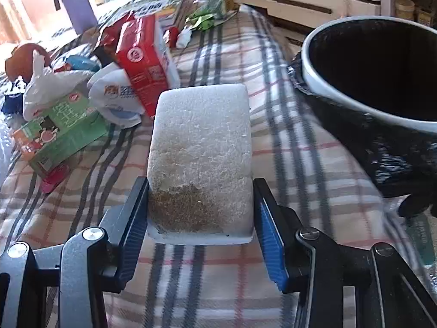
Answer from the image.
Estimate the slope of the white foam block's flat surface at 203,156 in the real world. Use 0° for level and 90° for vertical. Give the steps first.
Normal (right, down, forward): x=-0.10, y=-0.46, z=-0.88
Up: x=-0.19, y=-0.59, z=-0.78
Result: 11 deg
